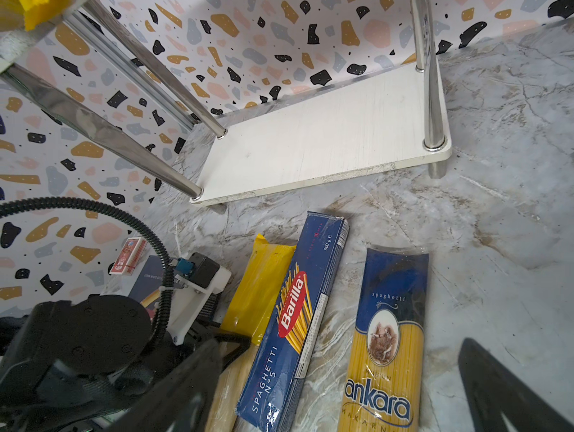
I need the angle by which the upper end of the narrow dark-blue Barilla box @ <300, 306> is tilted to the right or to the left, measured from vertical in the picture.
17 deg to the right

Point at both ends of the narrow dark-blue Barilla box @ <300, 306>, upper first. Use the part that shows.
<329, 212> and <261, 430>

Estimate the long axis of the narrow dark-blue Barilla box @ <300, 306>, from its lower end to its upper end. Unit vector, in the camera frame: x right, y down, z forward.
[0.35, -0.88, 0.31]

